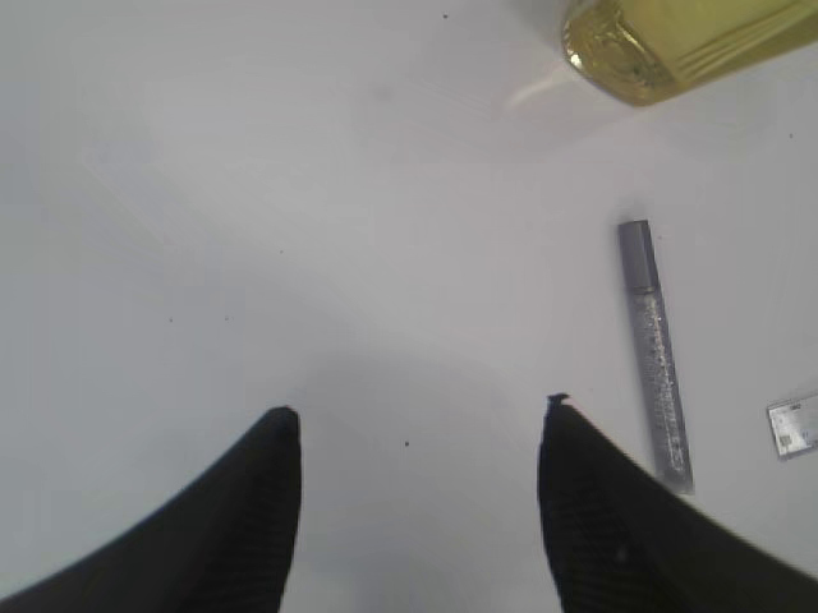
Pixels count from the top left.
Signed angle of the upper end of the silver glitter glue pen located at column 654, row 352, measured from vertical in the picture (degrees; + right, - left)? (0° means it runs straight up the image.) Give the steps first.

Ends: upper column 632, row 222; lower column 677, row 492
Result: -9

